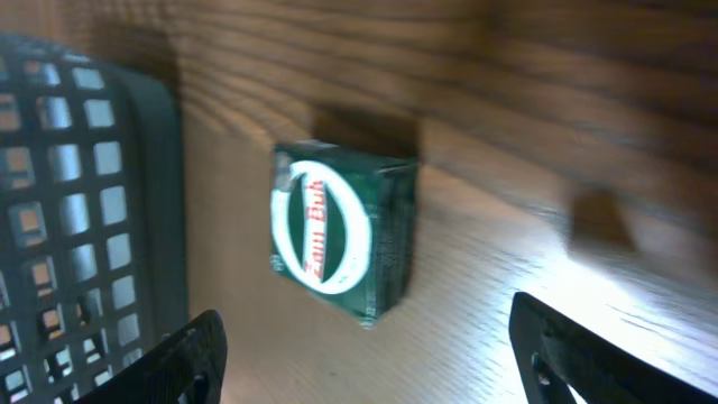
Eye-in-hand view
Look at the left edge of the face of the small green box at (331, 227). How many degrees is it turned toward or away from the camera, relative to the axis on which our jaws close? away from the camera by 39°
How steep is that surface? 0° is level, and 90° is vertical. 3°
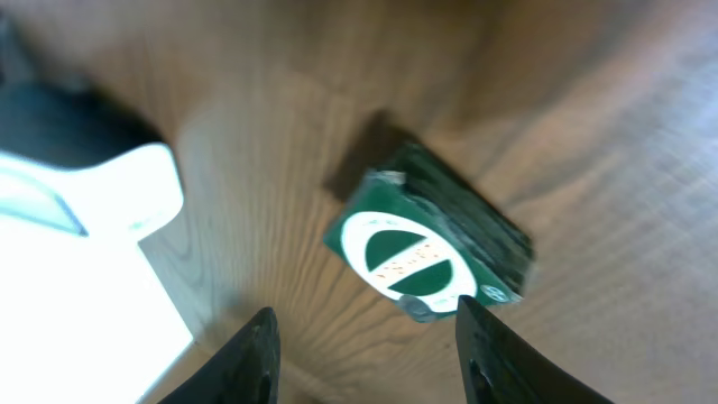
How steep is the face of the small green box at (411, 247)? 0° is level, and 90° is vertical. 4°
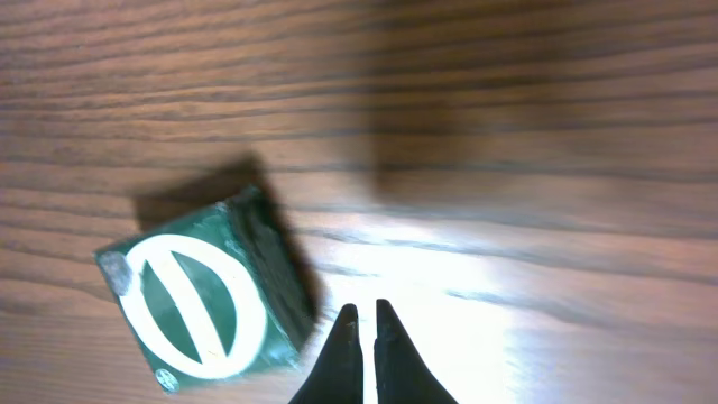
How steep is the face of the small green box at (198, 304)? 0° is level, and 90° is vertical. 2°
